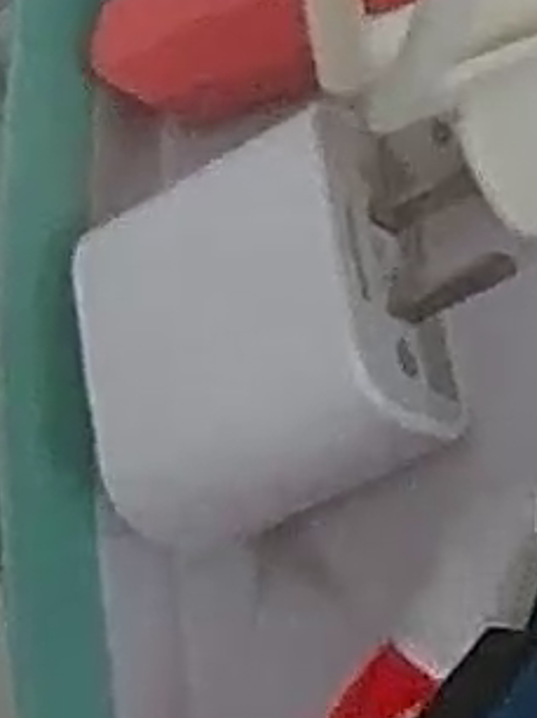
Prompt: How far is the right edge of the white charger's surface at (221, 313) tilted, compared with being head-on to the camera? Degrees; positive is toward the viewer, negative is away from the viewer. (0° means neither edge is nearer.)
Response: 38

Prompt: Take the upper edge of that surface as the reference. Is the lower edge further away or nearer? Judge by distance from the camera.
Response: Nearer

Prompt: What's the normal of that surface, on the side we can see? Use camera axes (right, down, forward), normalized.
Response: (-0.58, -0.19, -0.79)

